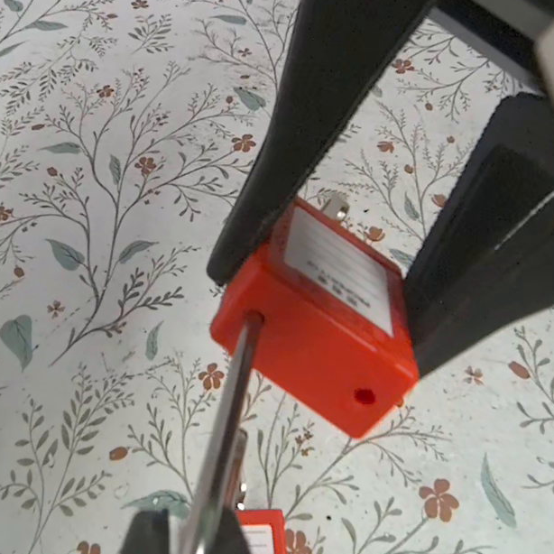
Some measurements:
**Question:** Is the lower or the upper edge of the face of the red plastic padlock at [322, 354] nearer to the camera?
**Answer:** Upper.

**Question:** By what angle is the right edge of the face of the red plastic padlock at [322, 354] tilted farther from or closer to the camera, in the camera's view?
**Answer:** 4° closer.

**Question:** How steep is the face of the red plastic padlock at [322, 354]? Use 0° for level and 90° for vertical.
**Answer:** 65°.

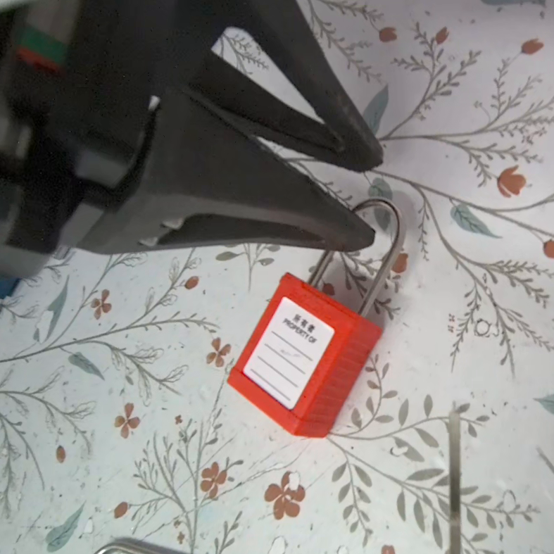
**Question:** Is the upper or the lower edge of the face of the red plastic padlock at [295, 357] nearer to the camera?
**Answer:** Lower.

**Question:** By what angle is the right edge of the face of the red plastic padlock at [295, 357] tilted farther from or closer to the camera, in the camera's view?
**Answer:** 37° closer.

